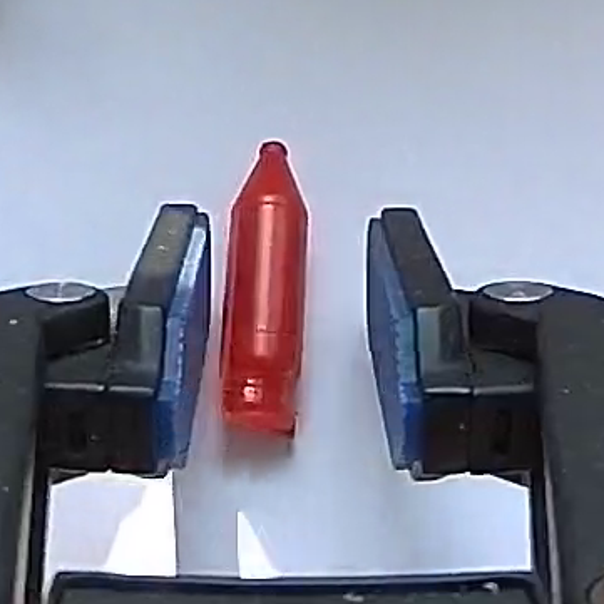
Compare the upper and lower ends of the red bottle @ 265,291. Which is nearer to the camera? Lower
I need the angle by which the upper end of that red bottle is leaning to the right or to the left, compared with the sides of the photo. 4° right
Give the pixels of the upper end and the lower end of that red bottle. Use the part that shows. 274,141 and 256,440
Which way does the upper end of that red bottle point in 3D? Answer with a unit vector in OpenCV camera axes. (0.04, -0.91, 0.42)
